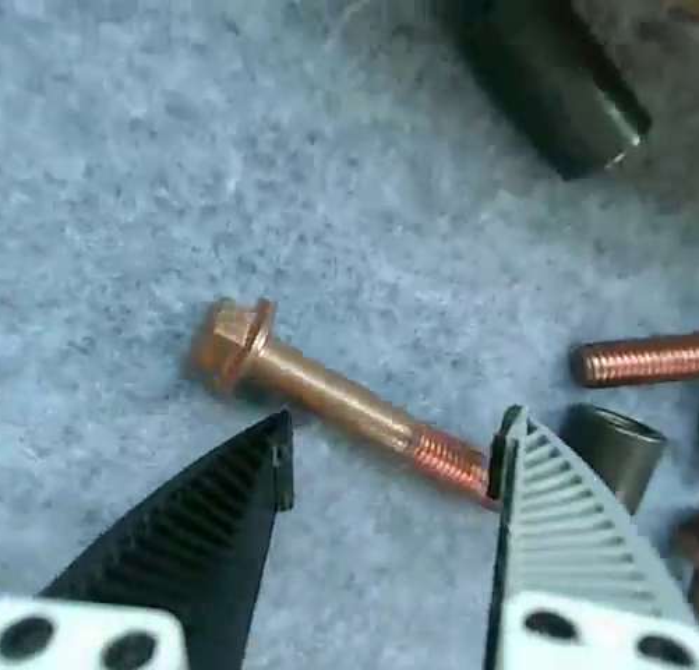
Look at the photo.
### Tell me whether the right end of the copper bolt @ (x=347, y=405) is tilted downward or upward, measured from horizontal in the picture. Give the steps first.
Ends: right (x=500, y=491); left (x=201, y=323)
Result: down

